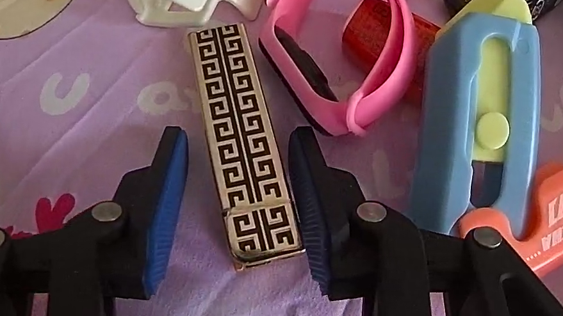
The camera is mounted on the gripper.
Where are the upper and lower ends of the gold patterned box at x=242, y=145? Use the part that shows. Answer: x=215, y=27 and x=270, y=261
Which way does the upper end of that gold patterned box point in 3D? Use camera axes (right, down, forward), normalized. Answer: x=-0.25, y=-0.92, z=0.29
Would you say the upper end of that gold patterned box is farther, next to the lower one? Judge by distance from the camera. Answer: Yep.
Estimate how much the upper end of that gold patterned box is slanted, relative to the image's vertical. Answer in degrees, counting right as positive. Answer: -13
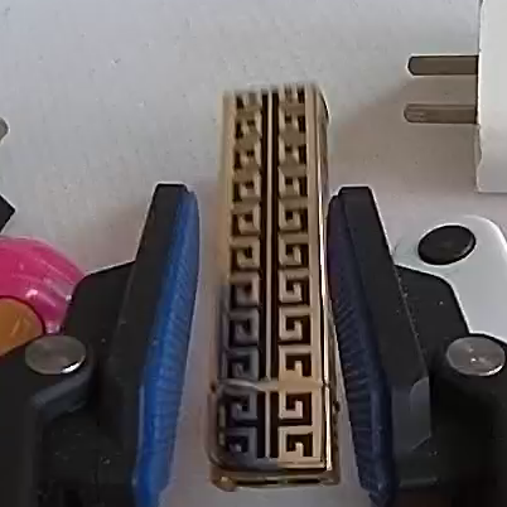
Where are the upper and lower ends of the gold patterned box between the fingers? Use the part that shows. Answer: x=266, y=84 and x=280, y=488
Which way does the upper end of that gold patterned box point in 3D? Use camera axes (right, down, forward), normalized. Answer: x=-0.02, y=-0.89, z=0.46
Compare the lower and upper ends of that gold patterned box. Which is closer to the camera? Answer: The lower end.
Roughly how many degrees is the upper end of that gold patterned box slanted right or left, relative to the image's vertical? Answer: 2 deg left.
